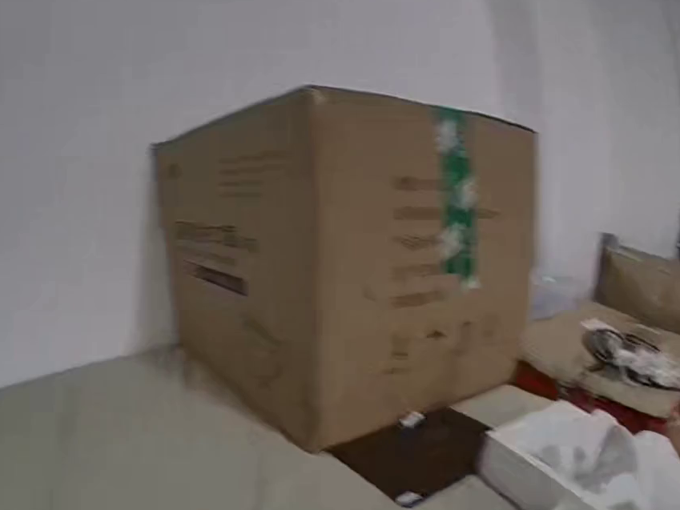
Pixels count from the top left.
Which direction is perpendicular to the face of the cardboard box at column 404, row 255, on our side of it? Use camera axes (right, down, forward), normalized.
[0.61, 0.12, -0.78]
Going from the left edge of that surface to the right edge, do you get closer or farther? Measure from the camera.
farther
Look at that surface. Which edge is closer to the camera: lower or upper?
the upper edge
